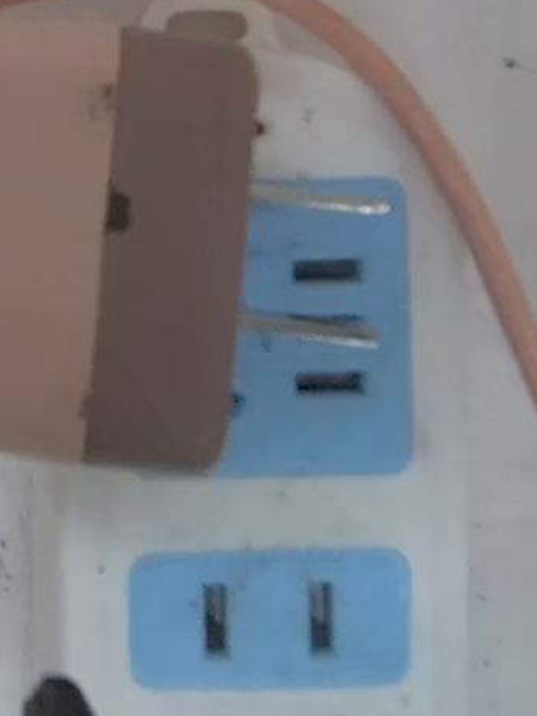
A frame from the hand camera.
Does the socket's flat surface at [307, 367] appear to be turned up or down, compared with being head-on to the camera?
Down.
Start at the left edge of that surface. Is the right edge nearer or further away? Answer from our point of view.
Further away.
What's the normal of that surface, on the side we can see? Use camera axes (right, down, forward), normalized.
[0.30, 0.14, -0.94]
